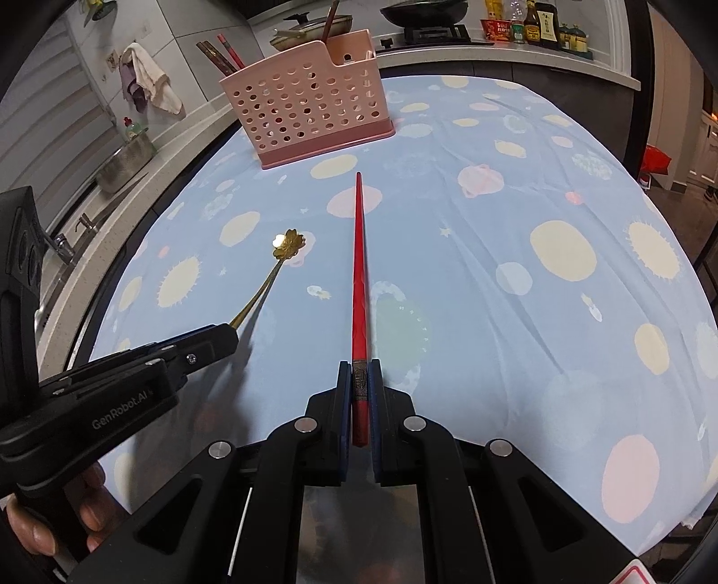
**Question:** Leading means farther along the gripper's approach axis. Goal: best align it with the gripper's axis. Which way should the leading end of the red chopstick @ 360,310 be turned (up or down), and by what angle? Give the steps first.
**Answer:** Ends: upper 359,172; lower 361,447
Axis, lower to upper (right, down, forward): [0.00, -0.71, 0.70]
Fingers: [0.00, -0.22, 0.98]
Result: turn it 33 degrees down

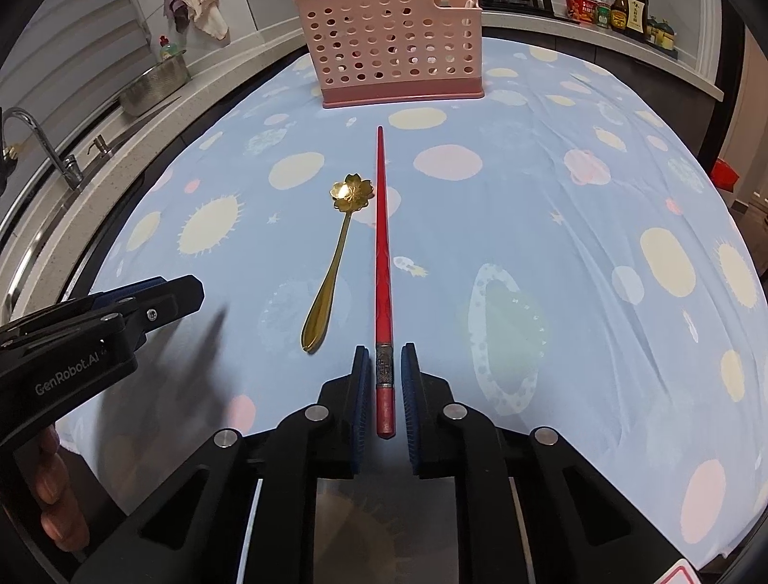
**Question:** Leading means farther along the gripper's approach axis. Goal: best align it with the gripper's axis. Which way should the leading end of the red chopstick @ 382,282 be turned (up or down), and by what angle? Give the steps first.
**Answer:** Ends: upper 380,126; lower 386,438
Axis, lower to upper (right, down, forward): [-0.02, -0.84, 0.55]
Fingers: [0.00, -0.29, 0.96]
Result: turn it 40 degrees down

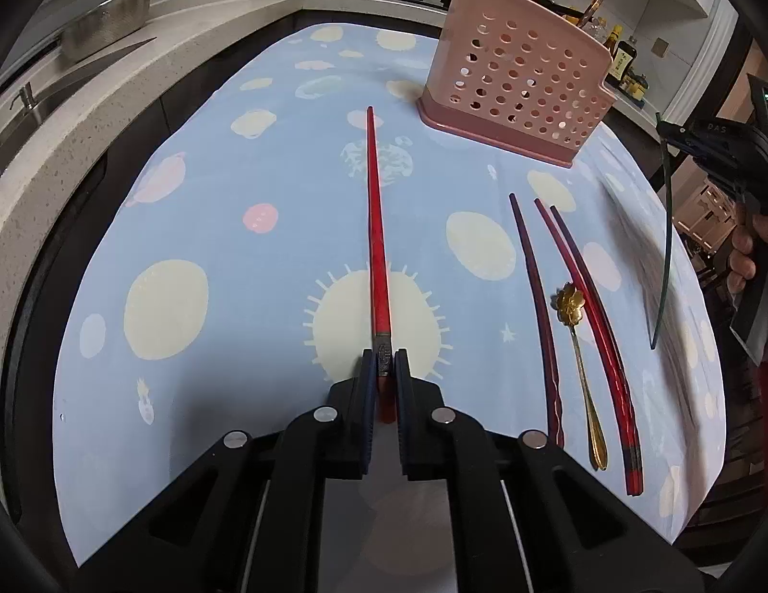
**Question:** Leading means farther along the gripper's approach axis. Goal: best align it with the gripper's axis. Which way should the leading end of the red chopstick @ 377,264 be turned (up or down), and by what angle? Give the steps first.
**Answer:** Ends: upper 370,106; lower 386,423
Axis, lower to upper (right, down, forward): [-0.06, -0.90, 0.43]
Fingers: [-0.01, -0.32, 0.95]
Result: turn it 46 degrees down

